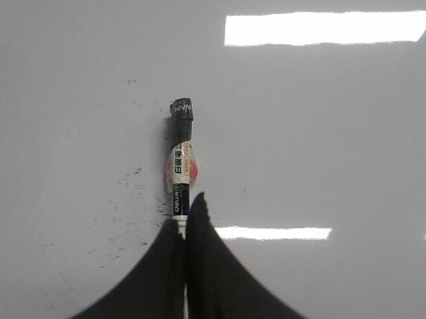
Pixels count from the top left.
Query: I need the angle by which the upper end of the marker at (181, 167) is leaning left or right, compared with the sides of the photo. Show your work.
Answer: Ends: upper (181, 98); lower (181, 236)
Result: 0 degrees.
